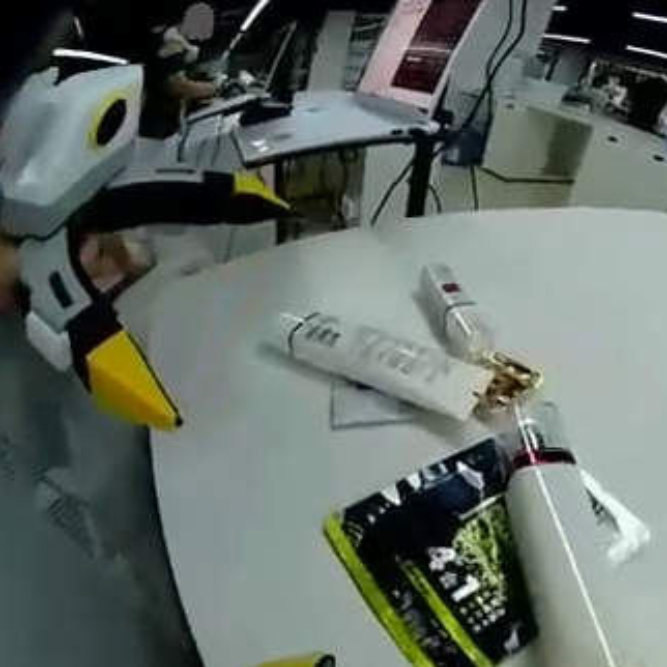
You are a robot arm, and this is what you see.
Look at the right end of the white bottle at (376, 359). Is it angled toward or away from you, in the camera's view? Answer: Toward.
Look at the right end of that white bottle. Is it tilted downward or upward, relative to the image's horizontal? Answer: Down.
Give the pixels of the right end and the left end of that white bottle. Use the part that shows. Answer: (484, 398) and (270, 322)
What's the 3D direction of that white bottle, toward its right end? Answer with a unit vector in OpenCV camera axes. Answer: x=0.84, y=0.29, z=-0.46
